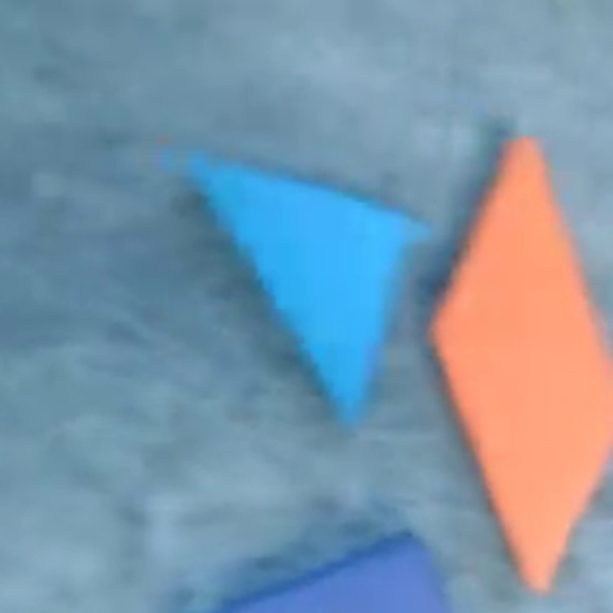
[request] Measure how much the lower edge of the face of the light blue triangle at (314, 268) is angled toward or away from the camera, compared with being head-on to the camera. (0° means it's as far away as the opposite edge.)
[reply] 1 degree away from the camera
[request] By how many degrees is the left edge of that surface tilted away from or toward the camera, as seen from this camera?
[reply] 7 degrees away from the camera
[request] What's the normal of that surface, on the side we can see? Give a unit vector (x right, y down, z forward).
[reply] (-0.12, 0.05, -0.99)
